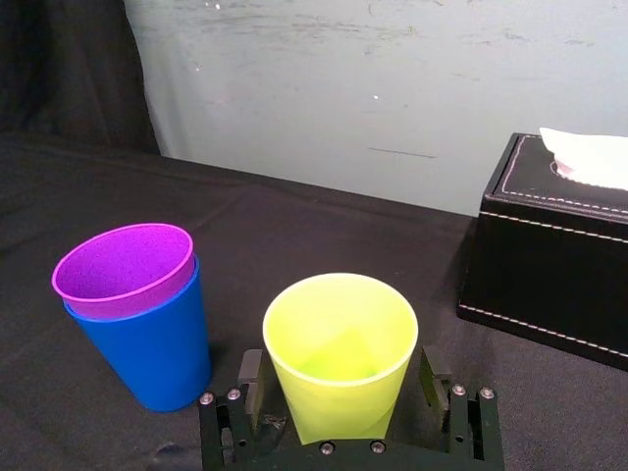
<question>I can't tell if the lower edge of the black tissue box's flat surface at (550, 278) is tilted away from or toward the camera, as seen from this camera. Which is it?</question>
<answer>Away from the camera</answer>
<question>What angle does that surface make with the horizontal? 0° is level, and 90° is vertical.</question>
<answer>89°</answer>
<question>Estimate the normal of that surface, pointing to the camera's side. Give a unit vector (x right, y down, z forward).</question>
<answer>[-0.50, 0.49, -0.71]</answer>
